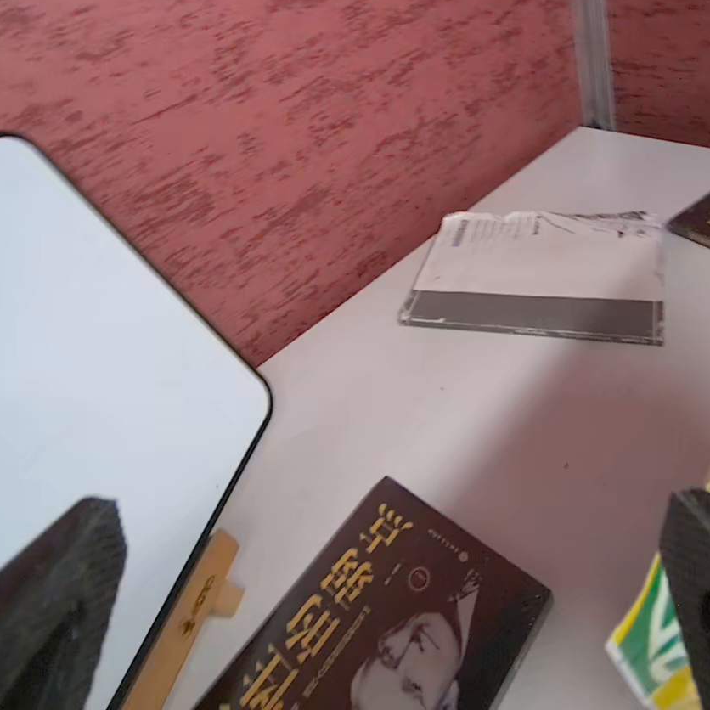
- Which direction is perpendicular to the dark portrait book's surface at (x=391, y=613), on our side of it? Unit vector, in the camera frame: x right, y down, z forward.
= [-0.28, -0.71, -0.64]
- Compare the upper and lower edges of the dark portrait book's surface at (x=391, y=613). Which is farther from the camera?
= upper
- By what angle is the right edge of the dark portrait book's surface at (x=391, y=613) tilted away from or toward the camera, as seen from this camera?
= toward by 16°
